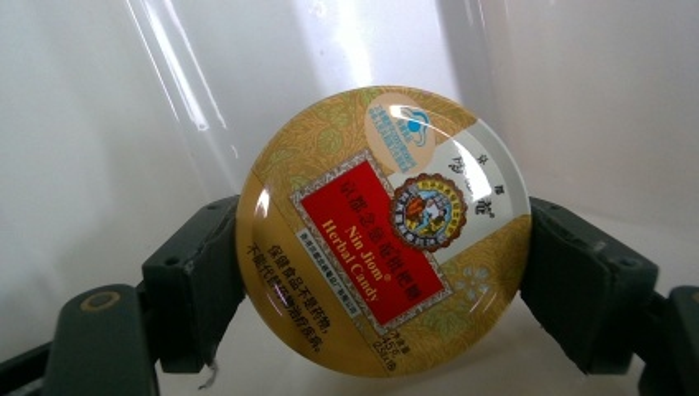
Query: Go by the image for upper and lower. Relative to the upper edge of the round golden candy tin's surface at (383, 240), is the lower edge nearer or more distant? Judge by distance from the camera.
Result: more distant
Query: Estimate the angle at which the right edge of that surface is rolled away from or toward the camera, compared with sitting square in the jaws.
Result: 3 degrees away
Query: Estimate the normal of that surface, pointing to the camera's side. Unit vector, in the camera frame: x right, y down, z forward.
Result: [0.05, 0.19, -0.98]
